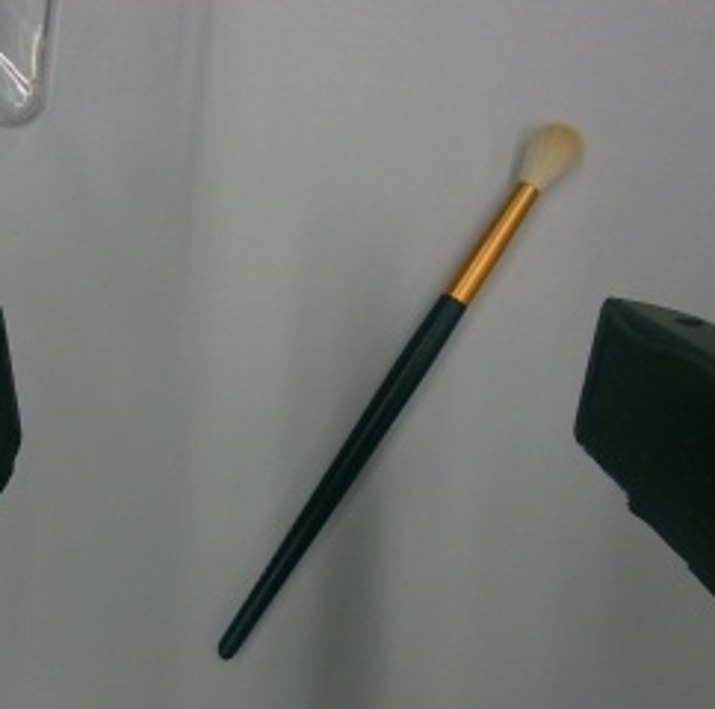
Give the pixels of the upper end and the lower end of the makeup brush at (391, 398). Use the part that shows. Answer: (569, 127) and (221, 655)
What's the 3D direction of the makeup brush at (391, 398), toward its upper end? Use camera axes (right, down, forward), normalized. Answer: x=0.54, y=-0.84, z=0.04
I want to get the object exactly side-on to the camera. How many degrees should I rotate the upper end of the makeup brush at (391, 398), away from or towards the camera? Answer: Turn it 1 degree towards the camera
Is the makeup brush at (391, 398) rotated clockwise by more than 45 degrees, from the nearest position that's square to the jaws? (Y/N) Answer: N
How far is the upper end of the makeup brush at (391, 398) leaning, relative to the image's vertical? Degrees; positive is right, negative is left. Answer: 33
